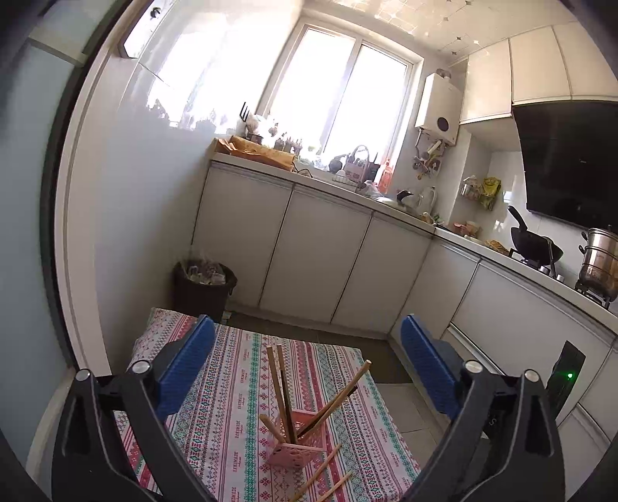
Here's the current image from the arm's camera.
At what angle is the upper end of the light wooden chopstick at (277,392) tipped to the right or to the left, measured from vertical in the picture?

to the left by 12 degrees

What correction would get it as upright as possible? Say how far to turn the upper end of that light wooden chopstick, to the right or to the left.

turn it to the right by 32 degrees

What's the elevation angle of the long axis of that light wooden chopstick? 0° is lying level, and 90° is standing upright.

54 degrees

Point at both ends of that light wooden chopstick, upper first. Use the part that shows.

(269,345) and (288,437)

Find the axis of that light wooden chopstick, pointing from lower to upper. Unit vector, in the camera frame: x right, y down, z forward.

[-0.14, -0.98, 0.14]

